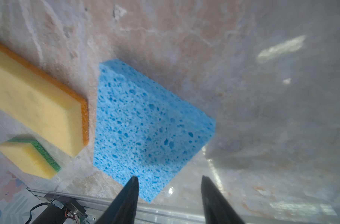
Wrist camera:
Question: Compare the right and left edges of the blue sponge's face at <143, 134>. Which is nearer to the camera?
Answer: Right.

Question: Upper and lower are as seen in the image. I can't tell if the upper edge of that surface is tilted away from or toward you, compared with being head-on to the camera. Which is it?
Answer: Toward.

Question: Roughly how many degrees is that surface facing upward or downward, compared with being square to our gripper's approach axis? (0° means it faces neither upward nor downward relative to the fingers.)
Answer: Down by 5°.

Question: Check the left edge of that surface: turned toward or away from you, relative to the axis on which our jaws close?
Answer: Away.

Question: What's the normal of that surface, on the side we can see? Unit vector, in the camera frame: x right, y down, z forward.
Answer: [-0.33, 0.49, -0.81]

